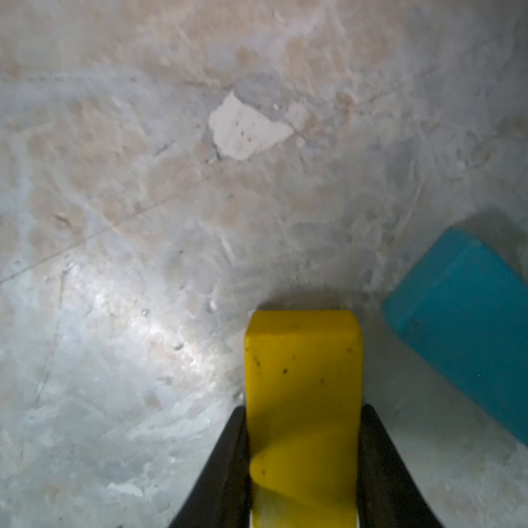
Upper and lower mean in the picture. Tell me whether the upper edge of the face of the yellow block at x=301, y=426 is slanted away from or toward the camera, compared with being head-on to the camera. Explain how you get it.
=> Normal (right, down, forward): (-0.10, 0.18, -0.98)
Result: Toward the camera.
